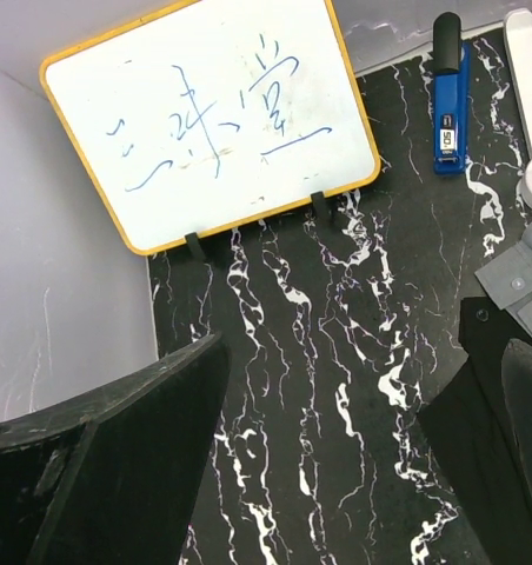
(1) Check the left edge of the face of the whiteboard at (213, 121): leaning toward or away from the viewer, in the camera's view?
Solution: Away from the viewer
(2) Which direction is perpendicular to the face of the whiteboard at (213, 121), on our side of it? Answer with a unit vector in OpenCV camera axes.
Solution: [-0.26, 0.36, -0.90]
